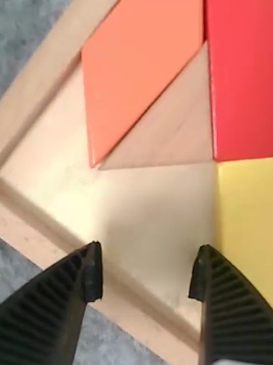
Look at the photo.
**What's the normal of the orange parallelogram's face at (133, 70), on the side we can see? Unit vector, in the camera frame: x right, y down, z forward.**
(0.01, 0.13, -0.99)

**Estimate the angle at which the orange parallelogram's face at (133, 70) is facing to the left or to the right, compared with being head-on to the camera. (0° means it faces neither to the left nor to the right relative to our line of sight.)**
0°

